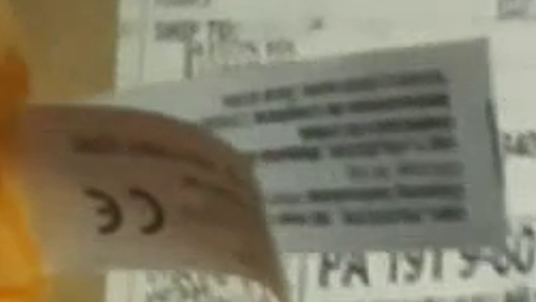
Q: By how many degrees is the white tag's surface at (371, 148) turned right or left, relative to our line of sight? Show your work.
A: Normal (right, down, forward): [0.55, 0.12, -0.83]
Result: right by 37 degrees
